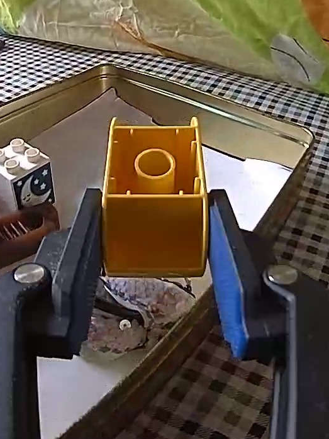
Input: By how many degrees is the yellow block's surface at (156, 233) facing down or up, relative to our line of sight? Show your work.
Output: Normal (right, down, forward): [0.06, 0.47, -0.88]
Result: 30 degrees down
